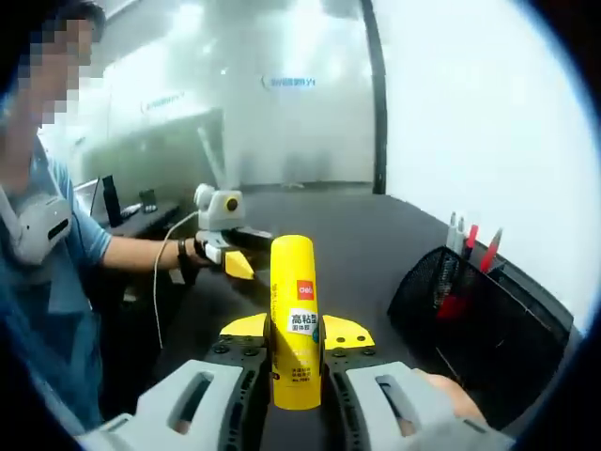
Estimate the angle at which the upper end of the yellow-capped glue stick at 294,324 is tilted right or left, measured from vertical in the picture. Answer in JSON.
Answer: {"direction": "left", "degrees": 3}
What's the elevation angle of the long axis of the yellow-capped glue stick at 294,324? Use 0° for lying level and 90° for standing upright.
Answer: 39 degrees.
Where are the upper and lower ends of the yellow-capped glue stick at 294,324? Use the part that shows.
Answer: 290,236 and 299,409
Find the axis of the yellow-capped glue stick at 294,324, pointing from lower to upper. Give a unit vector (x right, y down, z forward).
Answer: x=-0.06, y=-0.87, z=0.49
